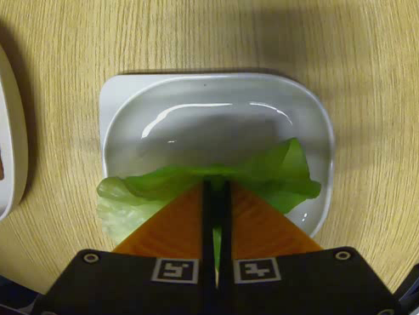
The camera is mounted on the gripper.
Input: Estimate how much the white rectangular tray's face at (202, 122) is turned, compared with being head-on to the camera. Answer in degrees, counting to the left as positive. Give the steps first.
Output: Normal (right, down, forward): (-0.09, 0.22, -0.97)
Result: 7
